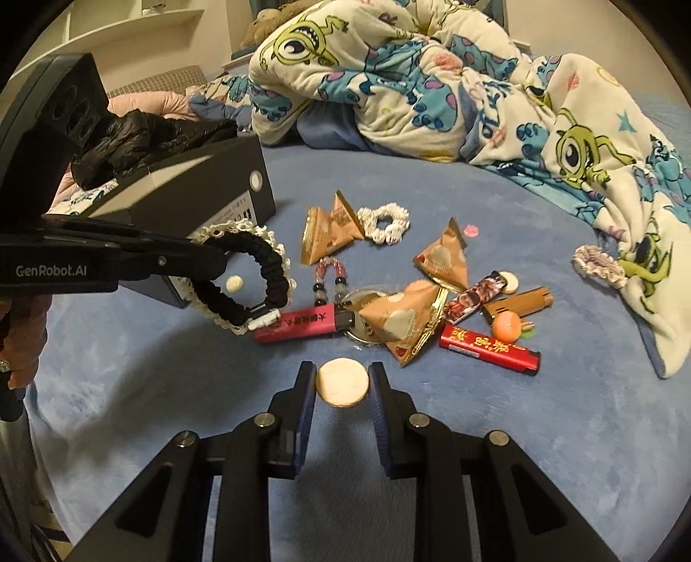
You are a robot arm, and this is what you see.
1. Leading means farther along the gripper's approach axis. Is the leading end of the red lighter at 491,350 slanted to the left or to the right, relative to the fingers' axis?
left
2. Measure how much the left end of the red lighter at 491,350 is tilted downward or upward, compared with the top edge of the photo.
up by 18°
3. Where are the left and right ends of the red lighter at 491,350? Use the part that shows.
441,335 and 539,366
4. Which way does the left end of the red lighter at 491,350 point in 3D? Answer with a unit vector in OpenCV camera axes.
x=-0.84, y=-0.23, z=0.48
